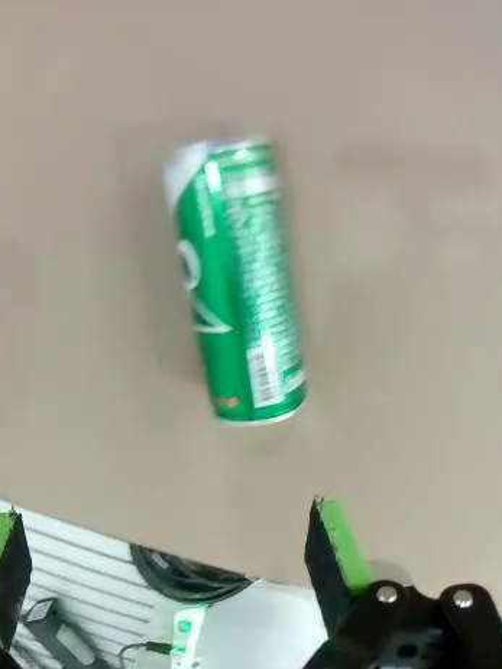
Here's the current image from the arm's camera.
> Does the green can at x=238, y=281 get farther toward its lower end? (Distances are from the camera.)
yes
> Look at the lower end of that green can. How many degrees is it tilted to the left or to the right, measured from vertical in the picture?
to the right by 10 degrees
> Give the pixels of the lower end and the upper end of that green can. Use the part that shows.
x=261, y=423 and x=211, y=140
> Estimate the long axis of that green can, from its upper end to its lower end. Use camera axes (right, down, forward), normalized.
x=0.15, y=0.95, z=0.28
